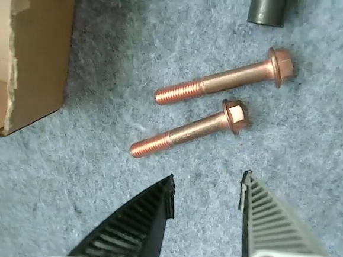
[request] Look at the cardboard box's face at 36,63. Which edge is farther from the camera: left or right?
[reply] right
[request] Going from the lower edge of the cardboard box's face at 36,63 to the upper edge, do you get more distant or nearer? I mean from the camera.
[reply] nearer
